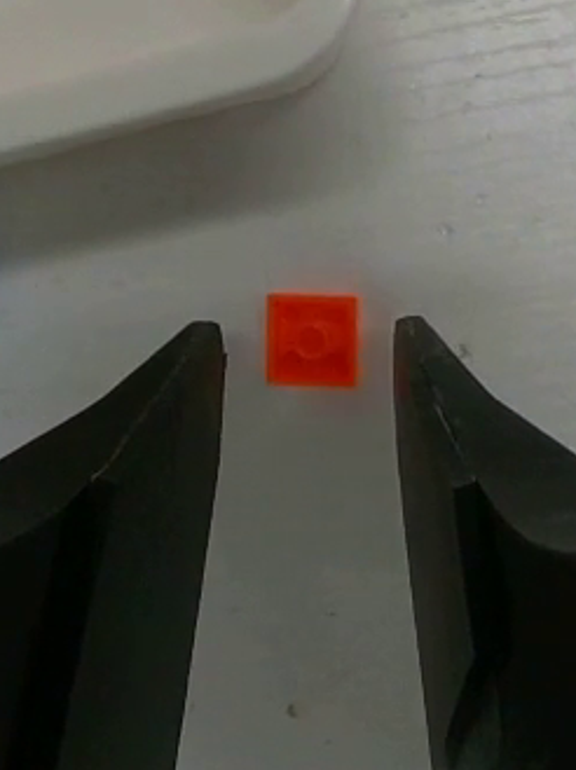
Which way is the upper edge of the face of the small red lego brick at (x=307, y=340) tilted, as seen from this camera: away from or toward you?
Toward me.
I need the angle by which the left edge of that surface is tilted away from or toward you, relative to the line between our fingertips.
8 degrees away from me.
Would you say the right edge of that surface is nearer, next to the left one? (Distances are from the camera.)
Yep.
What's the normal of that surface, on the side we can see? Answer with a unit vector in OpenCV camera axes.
(-0.20, 0.25, -0.95)
